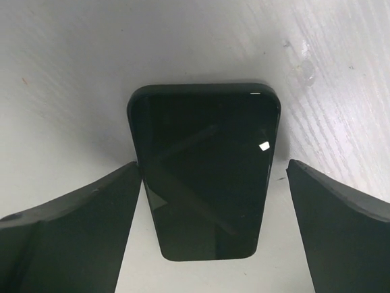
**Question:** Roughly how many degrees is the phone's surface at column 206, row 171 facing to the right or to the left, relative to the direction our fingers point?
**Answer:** 3 degrees to the right

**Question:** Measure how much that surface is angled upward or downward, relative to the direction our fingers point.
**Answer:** 15 degrees upward

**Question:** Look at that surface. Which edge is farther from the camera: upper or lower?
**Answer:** the lower edge

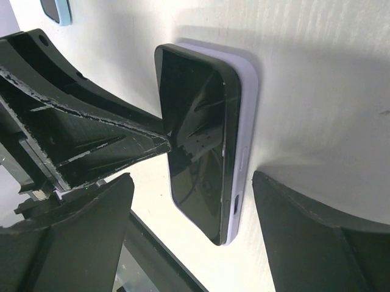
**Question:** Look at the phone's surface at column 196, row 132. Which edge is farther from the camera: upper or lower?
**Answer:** the lower edge

